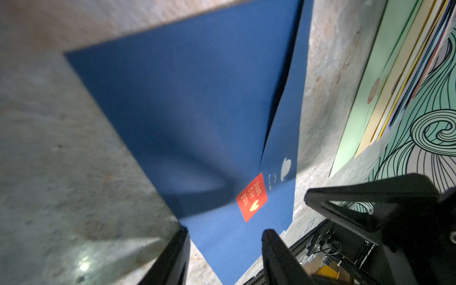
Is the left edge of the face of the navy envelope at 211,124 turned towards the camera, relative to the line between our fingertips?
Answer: Yes
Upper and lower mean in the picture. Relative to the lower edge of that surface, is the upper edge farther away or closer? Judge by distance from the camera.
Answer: Closer
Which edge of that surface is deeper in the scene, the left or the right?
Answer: Right
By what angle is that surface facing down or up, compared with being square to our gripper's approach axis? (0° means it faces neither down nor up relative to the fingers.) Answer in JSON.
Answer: {"direction": "down", "degrees": 3}
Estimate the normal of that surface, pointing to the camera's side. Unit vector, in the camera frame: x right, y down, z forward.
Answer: x=0.58, y=0.40, z=-0.71
